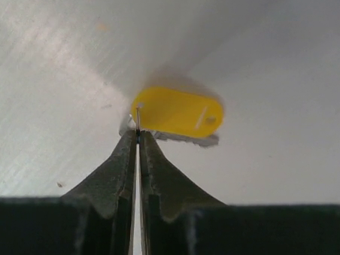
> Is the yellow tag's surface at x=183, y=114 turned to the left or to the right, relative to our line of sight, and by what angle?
12 degrees right
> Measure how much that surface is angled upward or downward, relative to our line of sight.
32 degrees down
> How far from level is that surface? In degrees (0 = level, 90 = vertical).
6 degrees
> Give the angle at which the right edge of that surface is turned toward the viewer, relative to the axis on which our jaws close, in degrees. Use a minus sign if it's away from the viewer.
-4
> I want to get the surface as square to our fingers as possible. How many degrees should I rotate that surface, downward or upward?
turn it 22 degrees down
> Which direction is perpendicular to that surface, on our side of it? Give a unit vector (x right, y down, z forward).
x=0.15, y=0.55, z=-0.82
